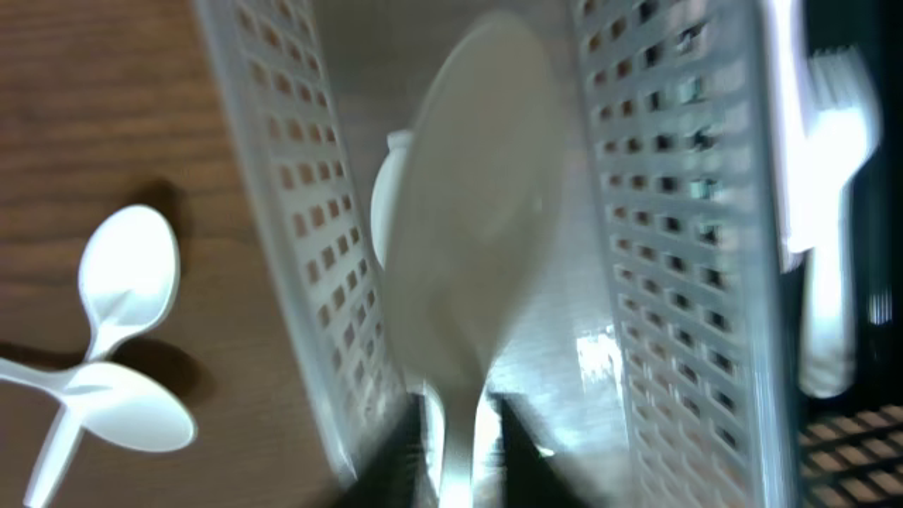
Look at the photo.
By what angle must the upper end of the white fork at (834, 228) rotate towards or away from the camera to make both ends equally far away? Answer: turn it away from the camera by 11 deg
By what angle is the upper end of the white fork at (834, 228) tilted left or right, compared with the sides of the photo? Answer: right by 4 deg
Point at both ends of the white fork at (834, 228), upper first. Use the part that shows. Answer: (848, 49) and (821, 397)
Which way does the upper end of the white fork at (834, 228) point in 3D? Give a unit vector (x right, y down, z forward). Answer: (-0.10, -0.97, -0.20)
